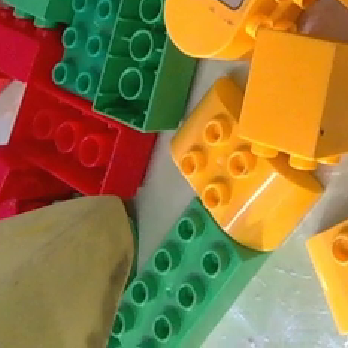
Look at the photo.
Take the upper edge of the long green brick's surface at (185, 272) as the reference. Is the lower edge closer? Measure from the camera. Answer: No.
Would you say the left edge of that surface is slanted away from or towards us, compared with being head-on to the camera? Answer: Away.
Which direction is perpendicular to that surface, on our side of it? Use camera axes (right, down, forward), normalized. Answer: (-0.67, 0.08, -0.74)
